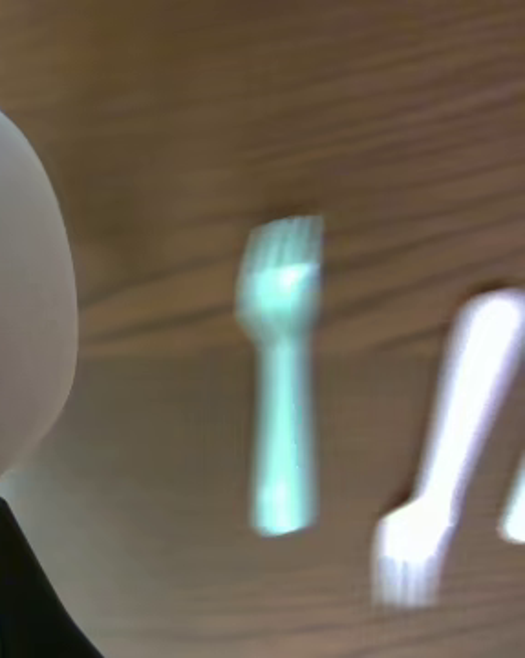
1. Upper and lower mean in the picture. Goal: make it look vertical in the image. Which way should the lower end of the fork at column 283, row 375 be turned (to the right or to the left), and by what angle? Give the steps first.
Ends: lower column 289, row 538; upper column 276, row 219
Result: Turn it 2° left
